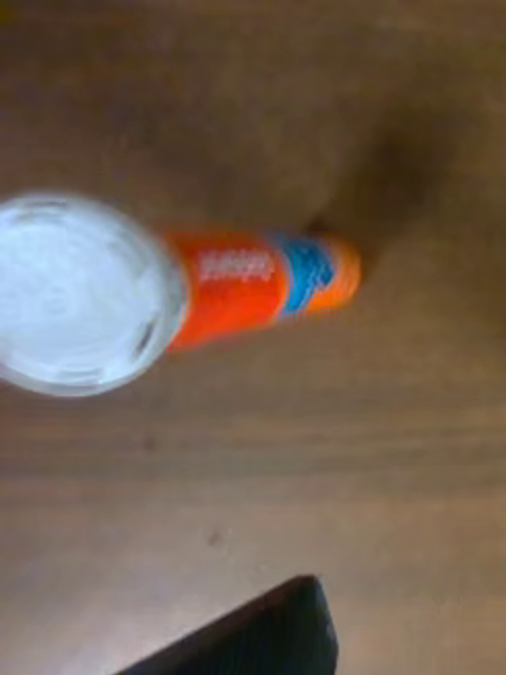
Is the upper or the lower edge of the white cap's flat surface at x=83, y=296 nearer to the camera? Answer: the upper edge
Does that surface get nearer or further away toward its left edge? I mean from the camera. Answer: further away
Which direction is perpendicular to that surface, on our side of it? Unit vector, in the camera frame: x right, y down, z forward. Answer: x=-0.36, y=0.17, z=-0.92
